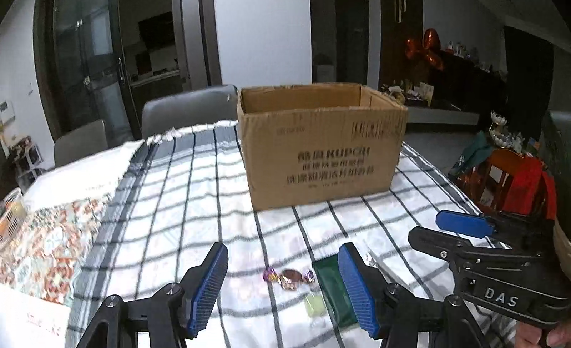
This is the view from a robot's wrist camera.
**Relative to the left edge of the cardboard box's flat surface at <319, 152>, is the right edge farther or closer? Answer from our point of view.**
farther

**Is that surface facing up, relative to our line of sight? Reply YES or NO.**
NO

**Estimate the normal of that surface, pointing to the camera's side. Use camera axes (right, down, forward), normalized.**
[0.17, 0.58, -0.80]

